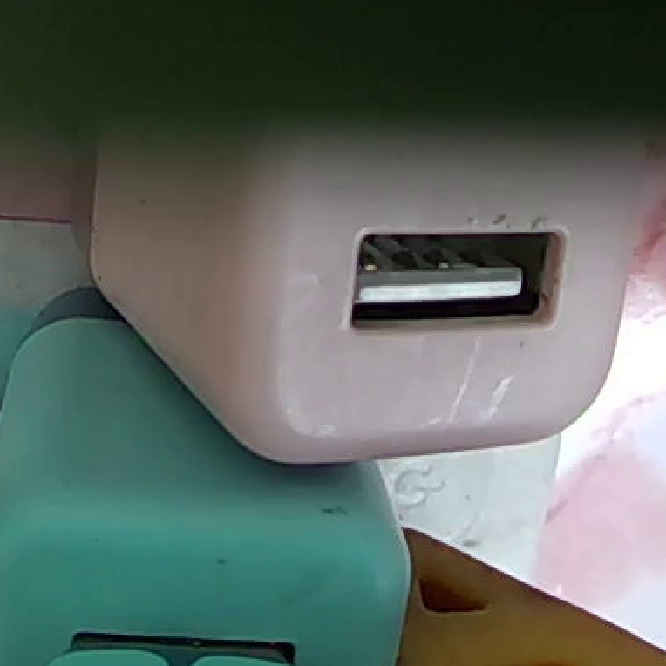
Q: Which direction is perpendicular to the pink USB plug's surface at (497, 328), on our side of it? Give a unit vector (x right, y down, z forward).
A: (0.19, 0.34, -0.92)
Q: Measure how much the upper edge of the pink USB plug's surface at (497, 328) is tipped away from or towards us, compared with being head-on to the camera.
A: 20° towards.
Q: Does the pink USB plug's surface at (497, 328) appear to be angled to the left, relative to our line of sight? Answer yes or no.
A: No.
